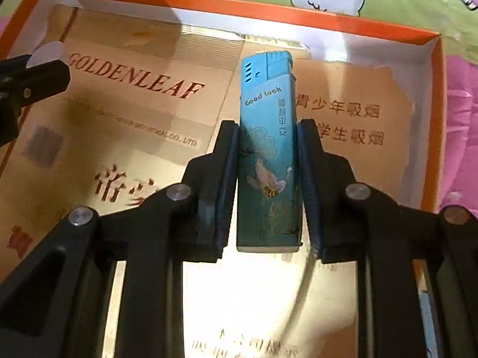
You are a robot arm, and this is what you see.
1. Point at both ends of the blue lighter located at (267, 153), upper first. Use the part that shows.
(268, 51) and (267, 253)
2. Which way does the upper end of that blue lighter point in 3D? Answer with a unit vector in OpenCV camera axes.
x=0.04, y=-0.98, z=0.19
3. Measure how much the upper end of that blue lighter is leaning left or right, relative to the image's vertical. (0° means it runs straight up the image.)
0 deg
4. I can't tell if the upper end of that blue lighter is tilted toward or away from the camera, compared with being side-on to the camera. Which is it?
away
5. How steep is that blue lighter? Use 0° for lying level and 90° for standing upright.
2 deg
